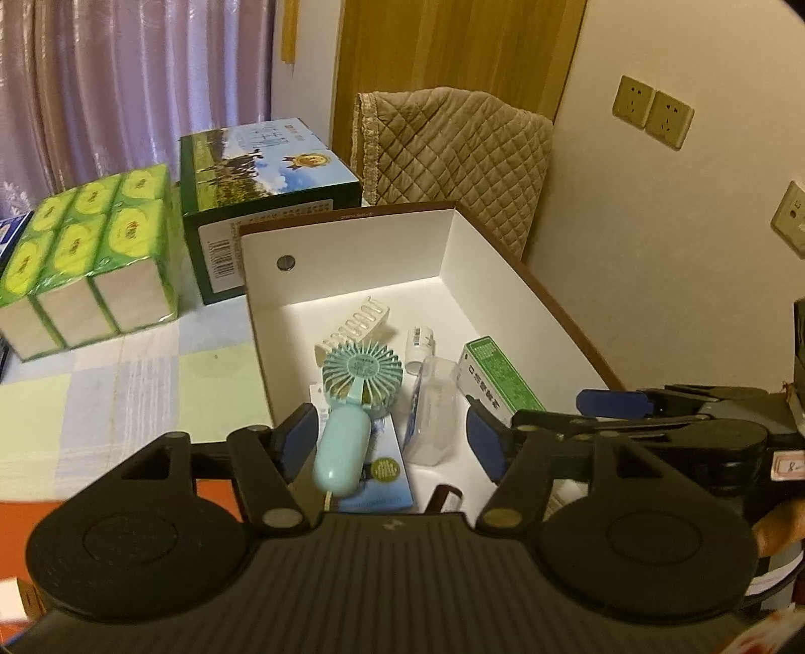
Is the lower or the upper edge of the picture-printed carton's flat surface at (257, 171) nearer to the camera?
lower
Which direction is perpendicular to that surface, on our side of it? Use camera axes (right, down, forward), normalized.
[0.14, -0.66, -0.73]
